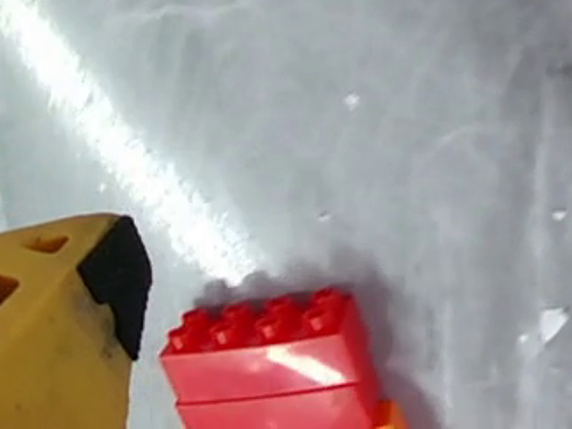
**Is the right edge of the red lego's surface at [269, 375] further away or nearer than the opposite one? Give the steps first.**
Normal (right, down, forward): [-0.18, 0.28, -0.94]
Result: nearer

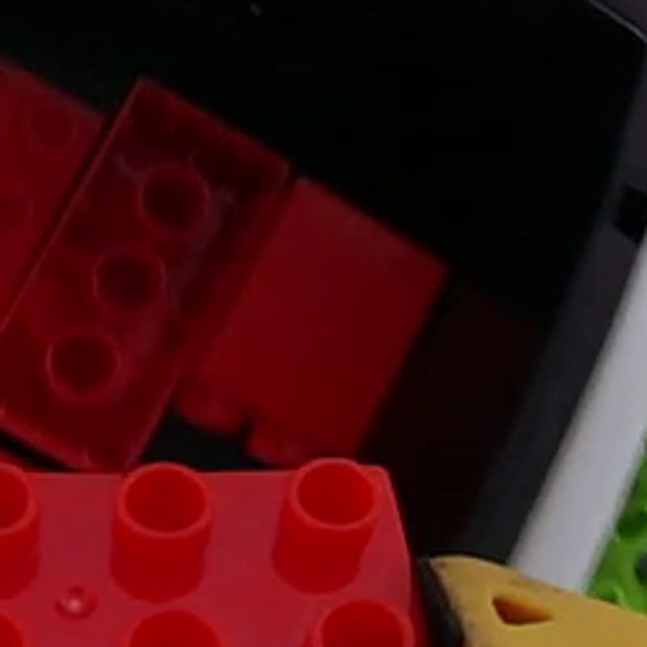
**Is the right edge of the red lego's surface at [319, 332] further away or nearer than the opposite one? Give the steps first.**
Normal (right, down, forward): [0.32, -0.02, -0.95]
Result: further away

